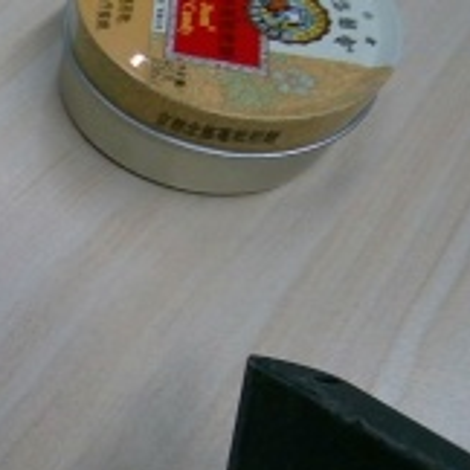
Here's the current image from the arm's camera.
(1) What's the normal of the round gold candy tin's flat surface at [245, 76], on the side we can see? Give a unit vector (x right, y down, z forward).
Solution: [0.38, -0.57, -0.73]
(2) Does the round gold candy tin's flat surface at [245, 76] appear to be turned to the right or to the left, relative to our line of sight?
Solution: To the right.
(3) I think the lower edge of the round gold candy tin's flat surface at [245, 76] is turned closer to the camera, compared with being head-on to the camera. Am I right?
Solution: Yes.
